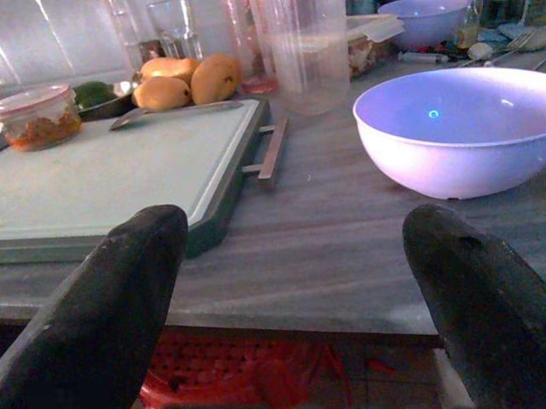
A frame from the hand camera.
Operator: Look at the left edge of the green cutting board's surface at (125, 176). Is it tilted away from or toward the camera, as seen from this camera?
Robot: away
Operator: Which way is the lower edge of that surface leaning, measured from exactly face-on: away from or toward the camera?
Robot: toward
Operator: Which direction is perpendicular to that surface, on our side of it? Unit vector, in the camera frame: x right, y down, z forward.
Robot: x=-0.19, y=-0.81, z=-0.56
